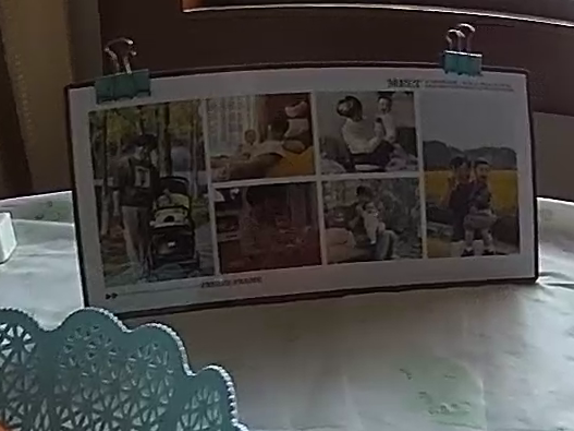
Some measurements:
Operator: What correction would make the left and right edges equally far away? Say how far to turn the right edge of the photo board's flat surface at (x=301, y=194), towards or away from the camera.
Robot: Turn it towards the camera by 10°
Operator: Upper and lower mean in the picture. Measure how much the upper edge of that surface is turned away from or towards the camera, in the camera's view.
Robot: Away from the camera by 1°
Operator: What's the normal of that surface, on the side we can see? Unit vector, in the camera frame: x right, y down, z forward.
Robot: x=0.15, y=0.01, z=-0.99
